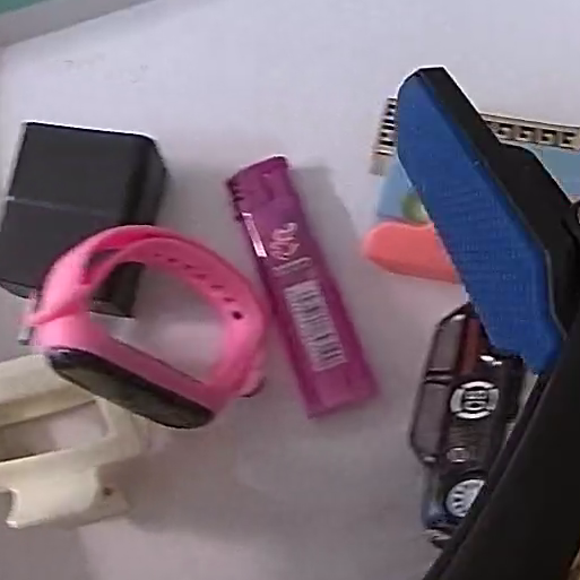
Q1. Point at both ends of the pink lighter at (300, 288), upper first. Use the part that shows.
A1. (249, 165) and (349, 409)

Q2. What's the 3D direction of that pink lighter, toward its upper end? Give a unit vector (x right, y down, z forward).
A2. (-0.36, -0.91, 0.21)

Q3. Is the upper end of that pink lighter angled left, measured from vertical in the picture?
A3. Yes

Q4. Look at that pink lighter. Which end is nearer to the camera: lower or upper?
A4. Lower

